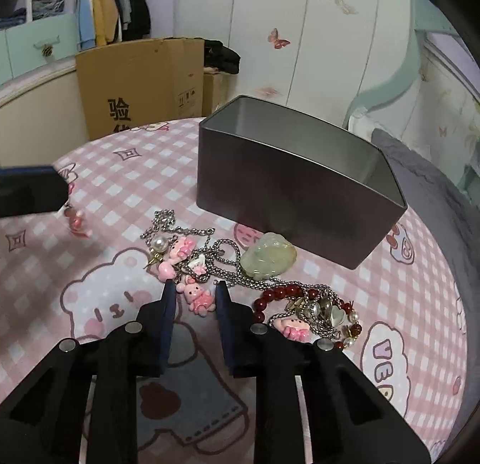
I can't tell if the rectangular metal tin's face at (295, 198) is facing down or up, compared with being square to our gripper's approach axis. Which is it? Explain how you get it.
Normal (right, down, forward): x=-0.32, y=0.69, z=-0.65
Fingers: x=-0.20, y=-0.25, z=0.95
Result: Down.

